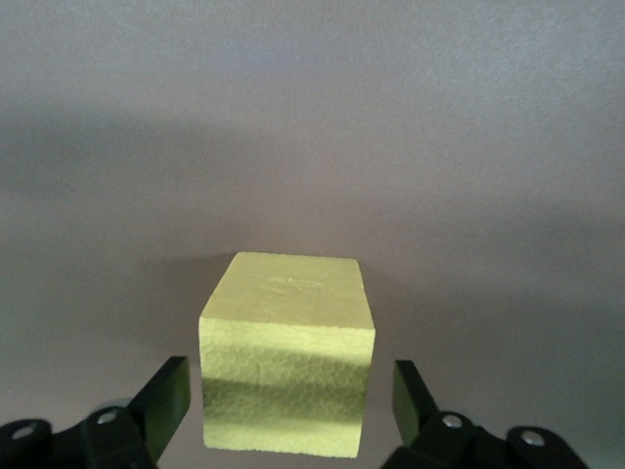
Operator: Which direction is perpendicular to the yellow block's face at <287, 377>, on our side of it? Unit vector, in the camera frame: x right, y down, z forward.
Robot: (-0.02, 0.29, -0.96)
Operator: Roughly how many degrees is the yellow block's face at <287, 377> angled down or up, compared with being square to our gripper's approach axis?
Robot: down by 13 deg
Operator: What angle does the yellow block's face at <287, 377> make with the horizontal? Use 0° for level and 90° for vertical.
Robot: 2 deg
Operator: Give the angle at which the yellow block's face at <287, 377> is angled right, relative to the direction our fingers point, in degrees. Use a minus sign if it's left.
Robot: -1
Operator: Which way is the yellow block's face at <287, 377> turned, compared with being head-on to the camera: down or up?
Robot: down
